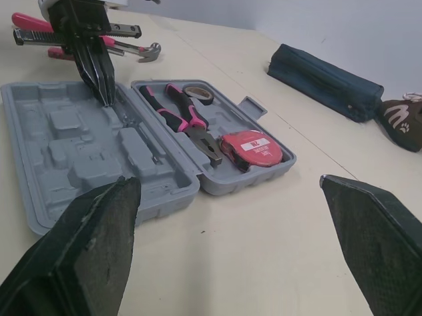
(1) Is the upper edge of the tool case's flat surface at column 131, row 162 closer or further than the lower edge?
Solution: further
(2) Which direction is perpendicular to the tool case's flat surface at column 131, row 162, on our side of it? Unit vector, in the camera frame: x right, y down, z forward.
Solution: x=0.19, y=-0.79, z=-0.58
